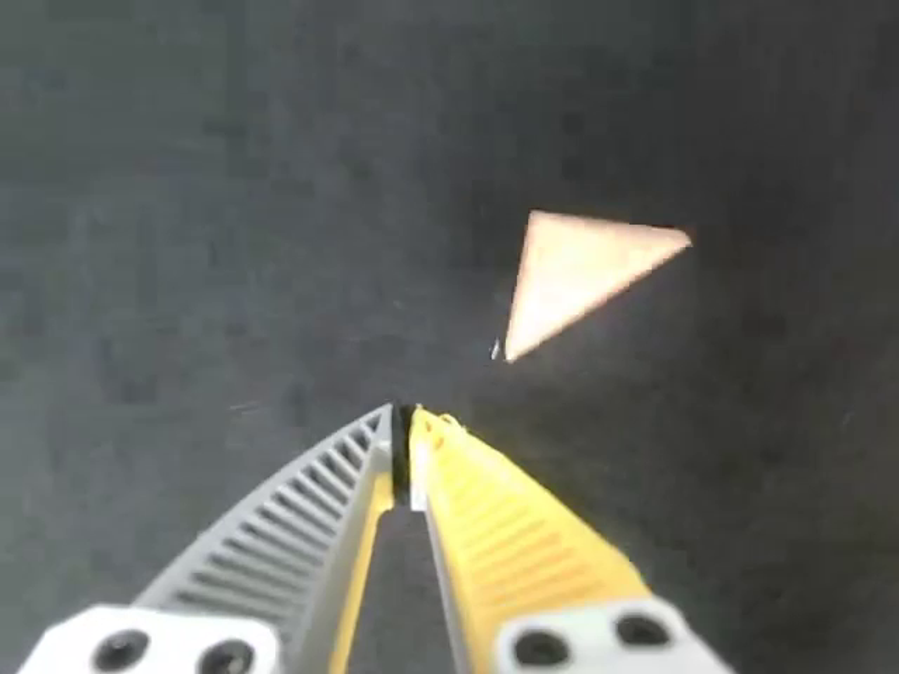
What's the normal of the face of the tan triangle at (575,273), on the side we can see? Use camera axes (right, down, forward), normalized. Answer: [0.03, 0.43, -0.90]
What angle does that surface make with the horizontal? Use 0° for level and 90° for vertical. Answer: 0 degrees.
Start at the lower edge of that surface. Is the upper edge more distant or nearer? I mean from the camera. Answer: Nearer.
